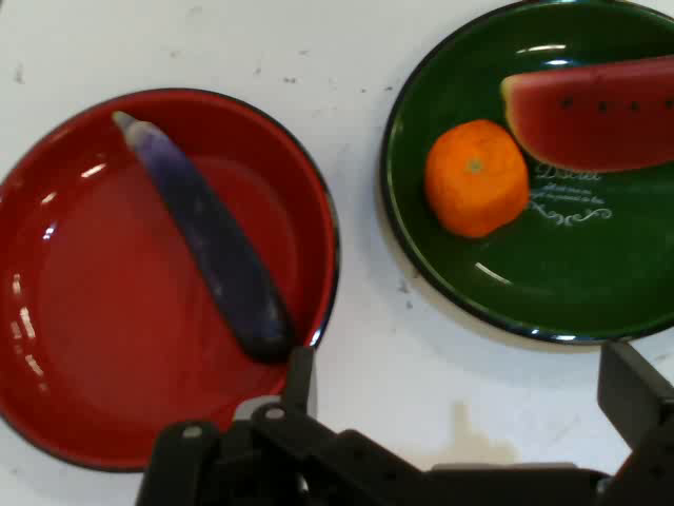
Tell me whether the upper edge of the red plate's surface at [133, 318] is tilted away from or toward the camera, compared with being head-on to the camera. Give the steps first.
Normal (right, down, forward): (-0.13, -0.28, -0.95)
Result: Away from the camera.
